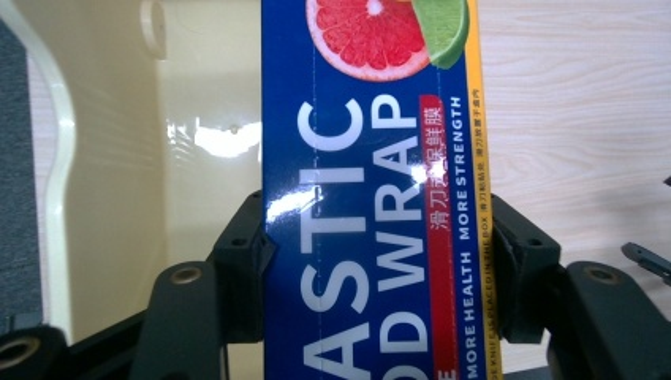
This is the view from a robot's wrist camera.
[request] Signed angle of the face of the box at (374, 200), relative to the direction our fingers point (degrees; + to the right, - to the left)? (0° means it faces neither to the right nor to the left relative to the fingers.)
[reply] 1
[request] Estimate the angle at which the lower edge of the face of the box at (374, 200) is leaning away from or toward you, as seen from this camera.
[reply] toward me by 5 degrees
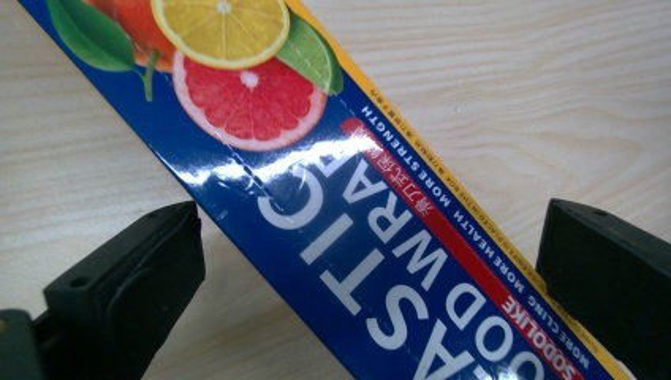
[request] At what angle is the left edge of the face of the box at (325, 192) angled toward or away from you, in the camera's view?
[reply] toward me by 12 degrees
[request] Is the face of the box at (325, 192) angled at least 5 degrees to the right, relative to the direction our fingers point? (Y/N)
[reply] Y
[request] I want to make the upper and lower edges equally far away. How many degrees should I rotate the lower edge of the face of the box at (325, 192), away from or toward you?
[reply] turn it away from me by 11 degrees
